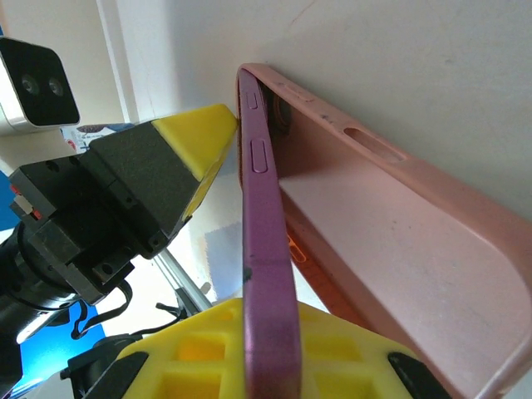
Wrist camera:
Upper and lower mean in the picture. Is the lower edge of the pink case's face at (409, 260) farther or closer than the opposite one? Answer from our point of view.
Farther.
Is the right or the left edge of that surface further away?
The left edge.
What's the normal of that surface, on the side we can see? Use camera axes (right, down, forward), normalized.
x=-0.86, y=0.24, z=-0.45
